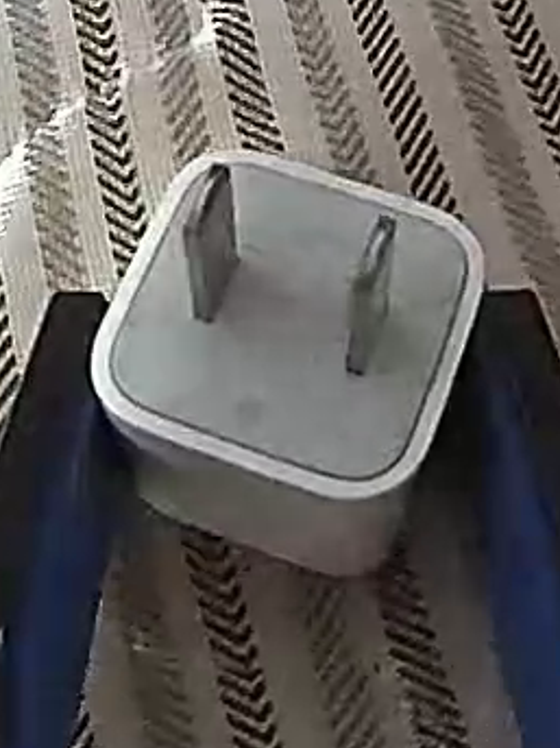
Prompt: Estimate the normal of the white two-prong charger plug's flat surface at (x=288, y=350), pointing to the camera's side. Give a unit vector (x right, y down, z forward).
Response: (0.02, -0.26, -0.96)

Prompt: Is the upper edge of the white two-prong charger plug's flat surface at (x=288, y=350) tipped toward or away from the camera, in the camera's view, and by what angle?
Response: away by 16°

